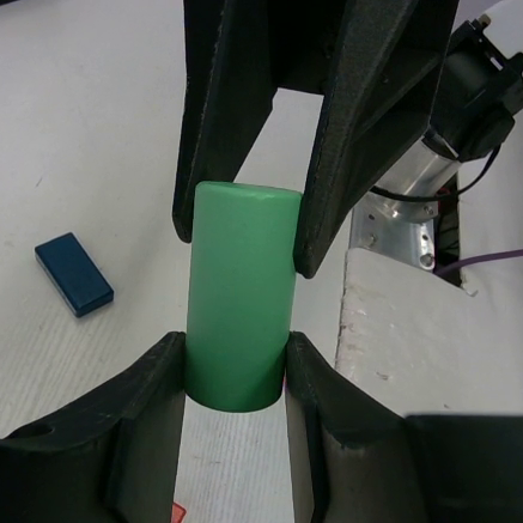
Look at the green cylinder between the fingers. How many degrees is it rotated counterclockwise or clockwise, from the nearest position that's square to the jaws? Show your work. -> Ends: upper 250,185; lower 231,411
Axis, lower to upper (right, down, forward): (0.09, -0.97, -0.20)
Fingers: (-0.01, -0.70, 0.71)
Result: CW by 6°
